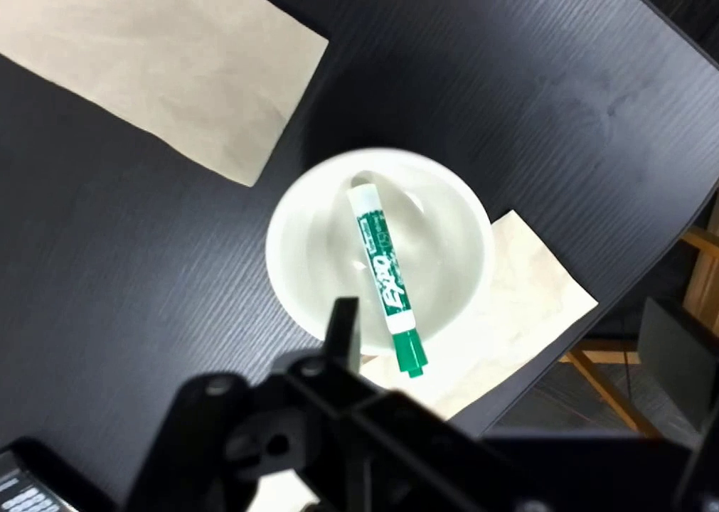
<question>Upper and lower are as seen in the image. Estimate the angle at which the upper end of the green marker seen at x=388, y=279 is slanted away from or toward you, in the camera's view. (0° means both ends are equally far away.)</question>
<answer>toward me by 7°</answer>
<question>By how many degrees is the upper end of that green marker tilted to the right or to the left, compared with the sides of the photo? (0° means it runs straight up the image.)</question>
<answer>to the left by 17°</answer>
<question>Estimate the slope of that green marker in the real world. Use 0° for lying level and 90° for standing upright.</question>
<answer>21°</answer>
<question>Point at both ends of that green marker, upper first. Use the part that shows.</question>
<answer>x=359, y=183 and x=417, y=377</answer>
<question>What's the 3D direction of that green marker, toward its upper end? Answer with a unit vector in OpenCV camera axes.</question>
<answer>(-0.29, -0.96, -0.06)</answer>
